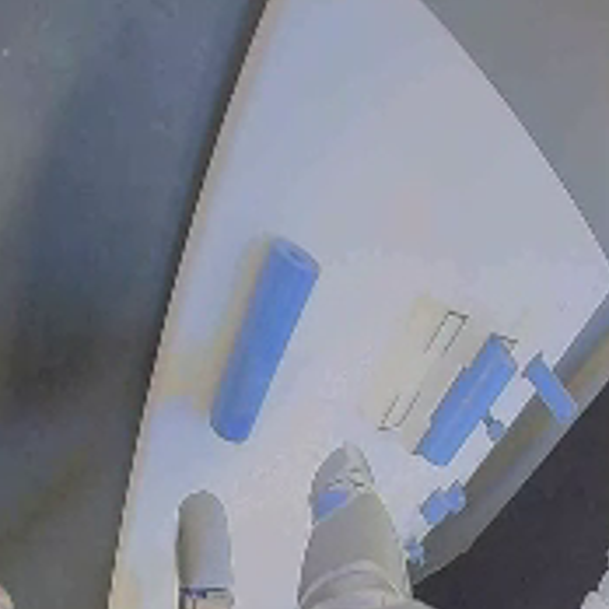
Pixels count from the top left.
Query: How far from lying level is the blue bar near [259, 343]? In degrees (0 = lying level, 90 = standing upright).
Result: 2 deg
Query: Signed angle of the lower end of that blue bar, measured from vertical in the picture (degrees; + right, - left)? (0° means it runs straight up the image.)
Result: -21
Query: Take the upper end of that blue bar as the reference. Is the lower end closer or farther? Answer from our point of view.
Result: farther
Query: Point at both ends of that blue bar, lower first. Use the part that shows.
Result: [224, 438] and [298, 247]
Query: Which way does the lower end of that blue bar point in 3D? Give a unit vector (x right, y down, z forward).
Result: x=-0.45, y=0.84, z=0.29
